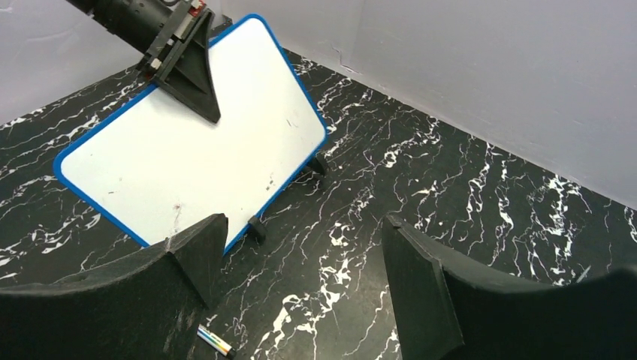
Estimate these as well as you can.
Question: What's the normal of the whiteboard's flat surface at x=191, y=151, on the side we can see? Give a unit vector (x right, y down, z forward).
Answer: (0.65, 0.16, -0.74)

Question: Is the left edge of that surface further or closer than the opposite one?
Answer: closer

